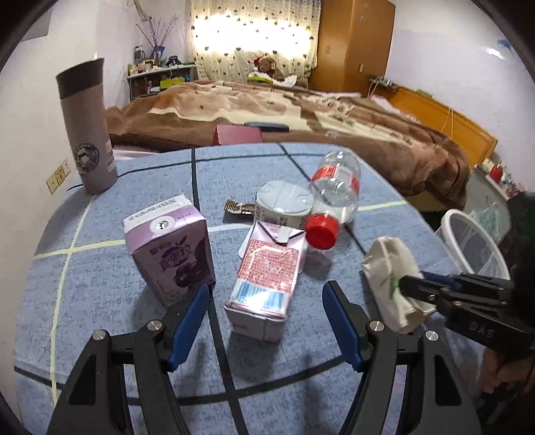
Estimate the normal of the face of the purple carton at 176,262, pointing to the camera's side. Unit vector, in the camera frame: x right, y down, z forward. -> [0.64, 0.51, -0.57]
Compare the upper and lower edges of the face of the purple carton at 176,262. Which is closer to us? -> the upper edge
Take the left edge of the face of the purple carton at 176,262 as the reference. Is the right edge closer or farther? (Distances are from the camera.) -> farther
